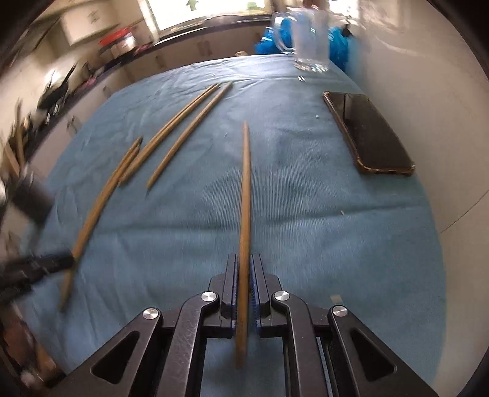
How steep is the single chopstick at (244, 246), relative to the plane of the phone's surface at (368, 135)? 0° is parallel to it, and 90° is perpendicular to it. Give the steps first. Ends: upper (247, 122); lower (240, 368)
Axis, lower to upper (right, down, forward): (0.02, -0.82, 0.57)
Other normal: (-0.19, -0.53, -0.83)
Result: 2 degrees
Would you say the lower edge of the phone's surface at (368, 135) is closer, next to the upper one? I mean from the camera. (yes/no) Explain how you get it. Normal (right, down, forward): (-0.19, -0.53, -0.83)
Result: Yes
